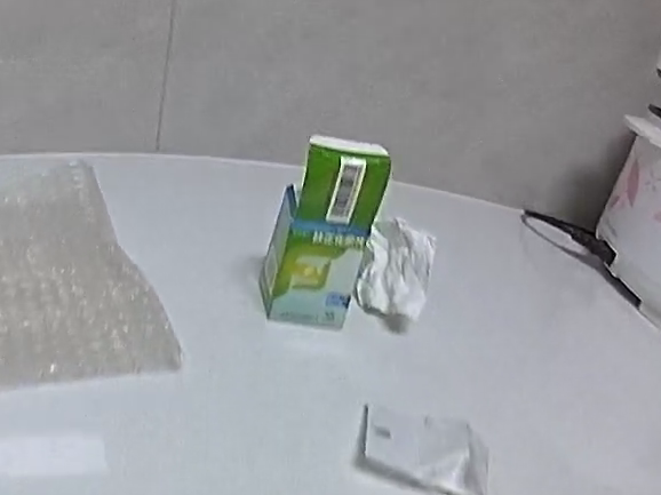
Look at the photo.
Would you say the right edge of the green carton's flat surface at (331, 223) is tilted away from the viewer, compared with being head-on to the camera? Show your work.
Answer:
Normal (right, down, forward): [0.27, 0.55, -0.79]
Result: yep
